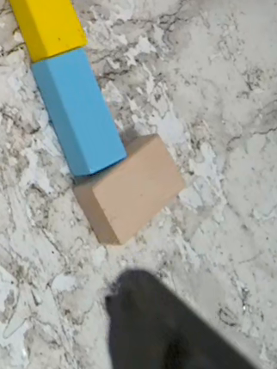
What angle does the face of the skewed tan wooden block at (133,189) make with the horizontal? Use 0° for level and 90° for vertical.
1 degree
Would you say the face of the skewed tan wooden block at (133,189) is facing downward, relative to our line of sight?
no
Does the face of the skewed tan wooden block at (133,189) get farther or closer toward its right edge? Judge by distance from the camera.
farther
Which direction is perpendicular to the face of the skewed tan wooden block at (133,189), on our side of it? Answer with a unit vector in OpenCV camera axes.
x=0.73, y=-0.11, z=-0.68
